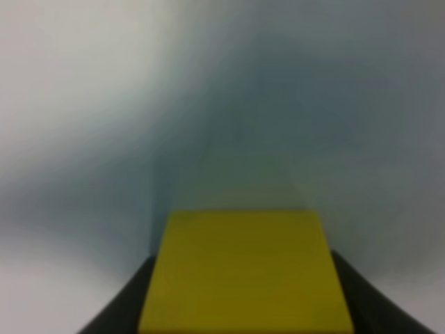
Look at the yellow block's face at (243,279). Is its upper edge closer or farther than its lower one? Farther.
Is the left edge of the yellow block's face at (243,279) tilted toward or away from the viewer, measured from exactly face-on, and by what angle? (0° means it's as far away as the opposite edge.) 2 deg toward.
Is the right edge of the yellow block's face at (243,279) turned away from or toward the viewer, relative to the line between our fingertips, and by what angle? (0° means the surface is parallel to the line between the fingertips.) 1 deg toward.
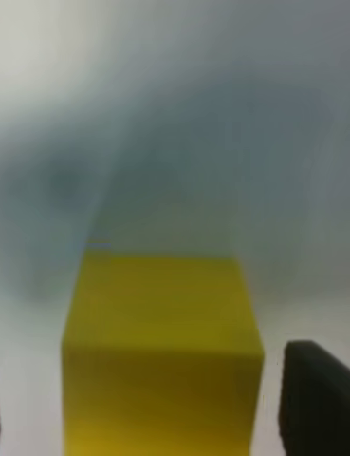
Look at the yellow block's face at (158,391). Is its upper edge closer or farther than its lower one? Closer.
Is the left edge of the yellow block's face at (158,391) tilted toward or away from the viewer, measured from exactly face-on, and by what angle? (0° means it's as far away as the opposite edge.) 3 deg toward.
